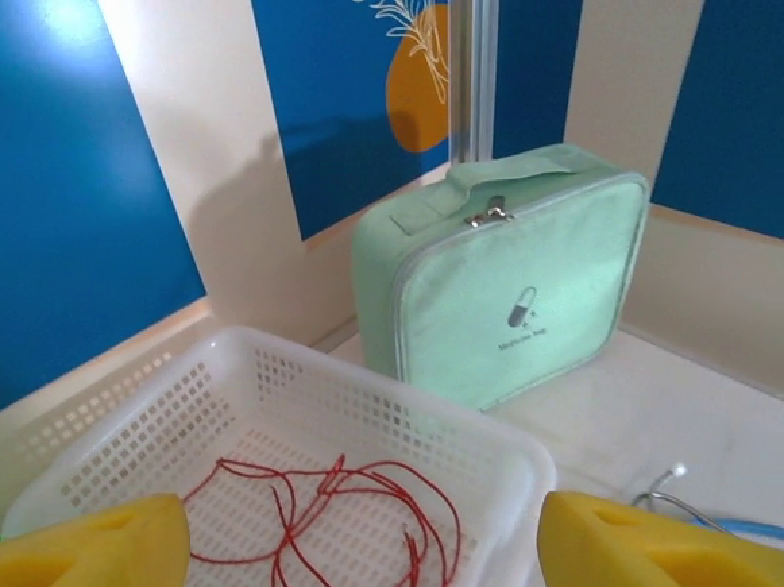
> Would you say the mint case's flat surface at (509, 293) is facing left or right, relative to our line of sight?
Right
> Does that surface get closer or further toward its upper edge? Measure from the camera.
Closer
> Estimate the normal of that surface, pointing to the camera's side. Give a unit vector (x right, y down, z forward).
x=0.49, y=0.52, z=-0.70
